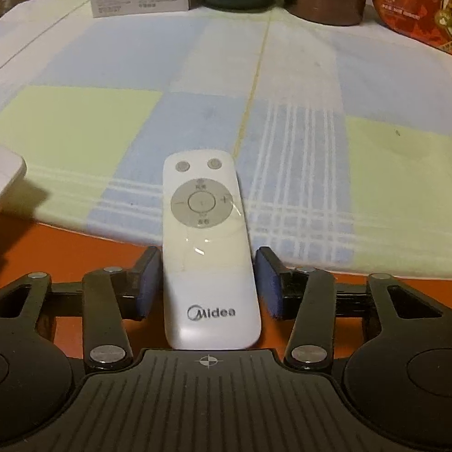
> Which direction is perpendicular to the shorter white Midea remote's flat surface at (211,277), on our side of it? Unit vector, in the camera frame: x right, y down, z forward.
(0.00, -0.61, -0.80)
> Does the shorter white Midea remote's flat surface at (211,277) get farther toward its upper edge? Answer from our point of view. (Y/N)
Y
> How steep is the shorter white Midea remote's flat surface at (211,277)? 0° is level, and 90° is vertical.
3°
